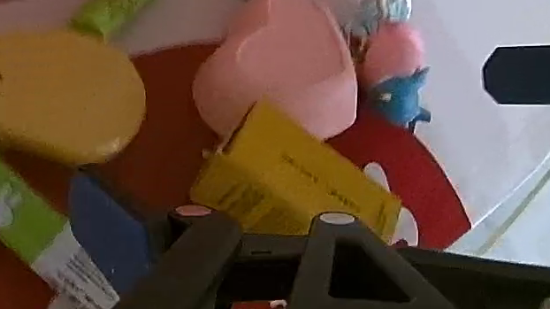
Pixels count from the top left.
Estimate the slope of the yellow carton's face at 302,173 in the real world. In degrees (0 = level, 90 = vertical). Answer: 0 degrees
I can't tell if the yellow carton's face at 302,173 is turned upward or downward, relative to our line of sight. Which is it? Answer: Upward
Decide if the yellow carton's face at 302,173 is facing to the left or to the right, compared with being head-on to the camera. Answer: To the right
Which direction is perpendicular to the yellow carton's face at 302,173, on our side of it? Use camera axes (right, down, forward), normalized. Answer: x=0.50, y=-0.47, z=-0.73
